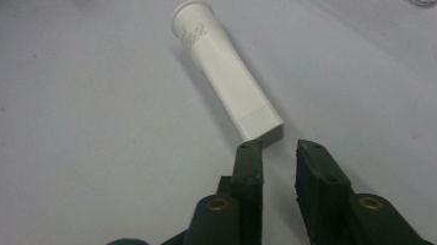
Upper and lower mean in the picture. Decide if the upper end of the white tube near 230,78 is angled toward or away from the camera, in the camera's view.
away
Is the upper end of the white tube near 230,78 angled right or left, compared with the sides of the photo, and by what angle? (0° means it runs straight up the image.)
33 deg left
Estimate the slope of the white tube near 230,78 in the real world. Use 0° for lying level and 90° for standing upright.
9 deg
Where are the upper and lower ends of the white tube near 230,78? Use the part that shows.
182,4 and 272,143
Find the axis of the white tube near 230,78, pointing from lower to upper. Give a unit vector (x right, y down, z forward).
x=-0.48, y=-0.80, z=0.36
